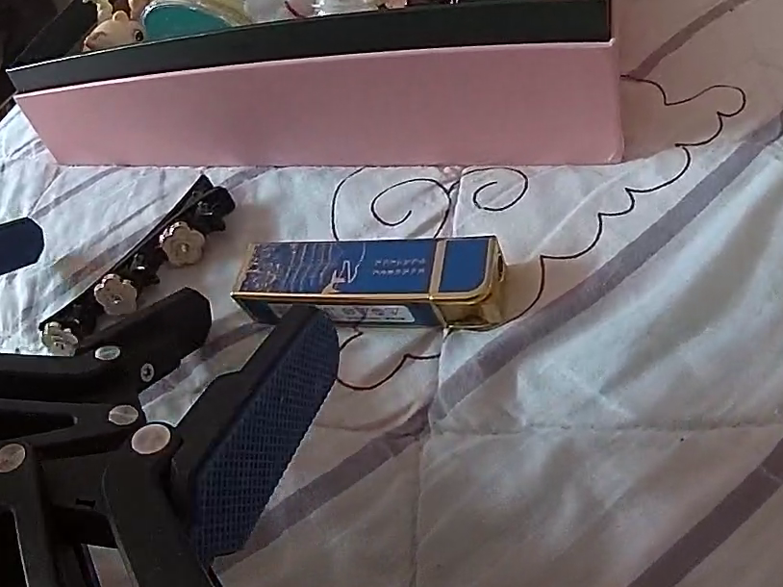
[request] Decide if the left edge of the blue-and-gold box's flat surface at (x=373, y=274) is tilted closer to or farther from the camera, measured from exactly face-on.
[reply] farther from the camera
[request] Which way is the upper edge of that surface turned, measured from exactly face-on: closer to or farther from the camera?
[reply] farther from the camera
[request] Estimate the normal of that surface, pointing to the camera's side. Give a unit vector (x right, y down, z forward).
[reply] (-0.34, -0.51, -0.79)
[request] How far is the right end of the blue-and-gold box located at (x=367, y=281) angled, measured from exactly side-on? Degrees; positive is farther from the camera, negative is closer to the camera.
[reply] -25
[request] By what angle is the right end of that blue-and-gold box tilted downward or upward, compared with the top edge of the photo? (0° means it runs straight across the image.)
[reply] 0°
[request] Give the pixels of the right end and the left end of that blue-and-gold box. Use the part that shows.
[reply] (x=505, y=279) and (x=231, y=279)
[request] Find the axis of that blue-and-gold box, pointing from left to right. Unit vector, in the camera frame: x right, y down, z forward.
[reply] (0.93, -0.02, -0.37)
